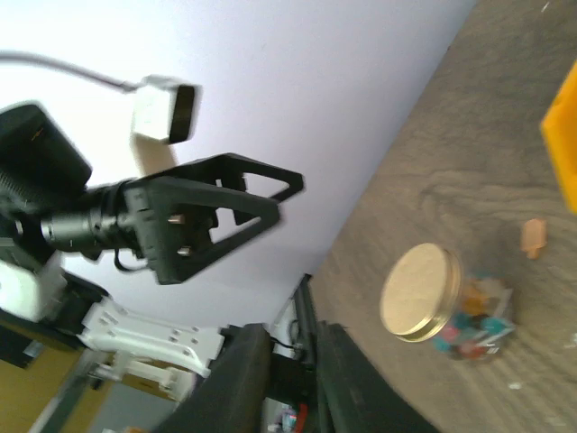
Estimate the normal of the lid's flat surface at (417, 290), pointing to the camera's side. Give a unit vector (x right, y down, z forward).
[-0.88, -0.44, -0.18]
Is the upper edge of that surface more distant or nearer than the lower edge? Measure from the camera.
more distant
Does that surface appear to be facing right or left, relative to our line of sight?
left
